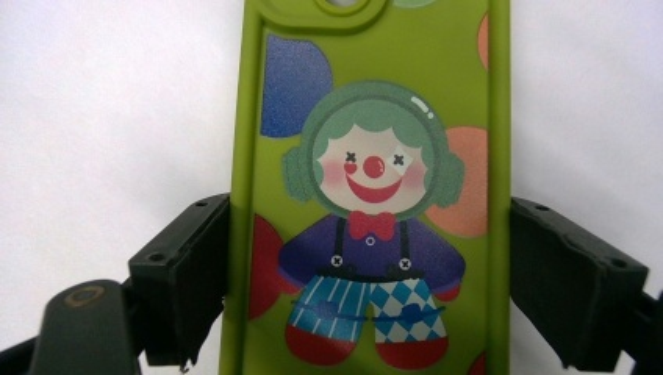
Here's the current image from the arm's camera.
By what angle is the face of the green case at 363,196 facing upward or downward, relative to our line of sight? Up by 4°.
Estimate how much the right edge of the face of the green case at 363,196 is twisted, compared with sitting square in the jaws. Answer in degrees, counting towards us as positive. 2
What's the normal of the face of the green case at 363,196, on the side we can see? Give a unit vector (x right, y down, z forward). x=-0.03, y=-0.09, z=-1.00
